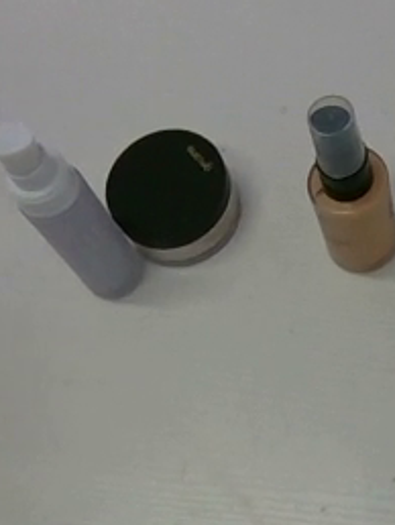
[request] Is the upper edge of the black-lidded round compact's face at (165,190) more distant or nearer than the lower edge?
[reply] More distant
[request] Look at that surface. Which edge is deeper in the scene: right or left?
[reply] Left
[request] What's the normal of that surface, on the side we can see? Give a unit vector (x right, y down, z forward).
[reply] [-0.31, -0.34, -0.89]
